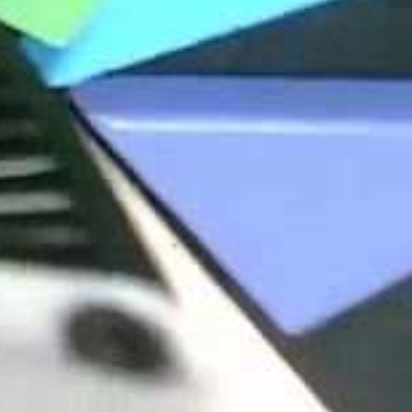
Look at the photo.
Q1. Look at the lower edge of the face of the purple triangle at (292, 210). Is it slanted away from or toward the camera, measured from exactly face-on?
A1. away

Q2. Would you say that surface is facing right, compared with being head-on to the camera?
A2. yep

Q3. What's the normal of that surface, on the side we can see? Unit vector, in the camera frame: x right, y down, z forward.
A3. x=0.40, y=0.69, z=-0.61

